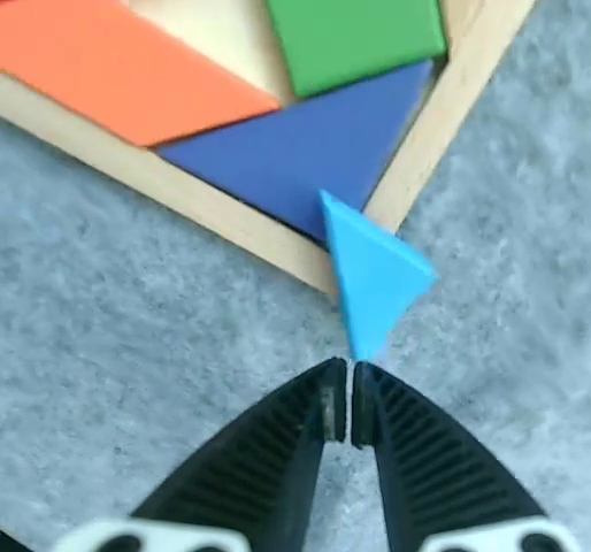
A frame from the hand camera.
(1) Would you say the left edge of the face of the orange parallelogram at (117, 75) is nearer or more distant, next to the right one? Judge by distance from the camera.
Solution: More distant
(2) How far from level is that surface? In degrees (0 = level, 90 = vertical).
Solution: 3°
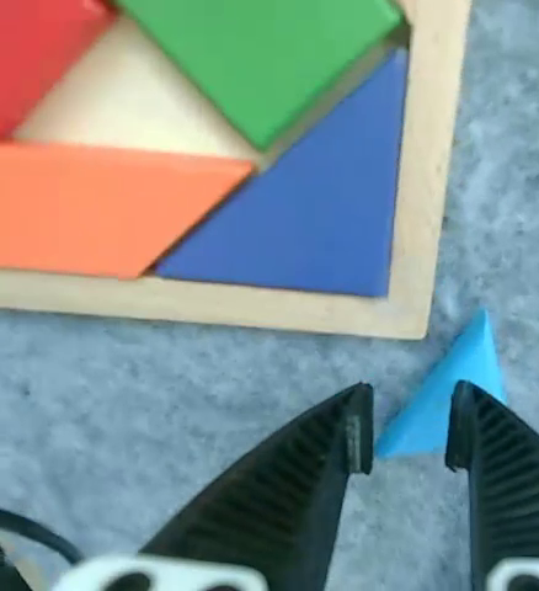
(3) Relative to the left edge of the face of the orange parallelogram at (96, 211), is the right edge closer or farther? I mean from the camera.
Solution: Closer
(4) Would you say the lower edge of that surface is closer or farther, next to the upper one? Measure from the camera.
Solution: Farther
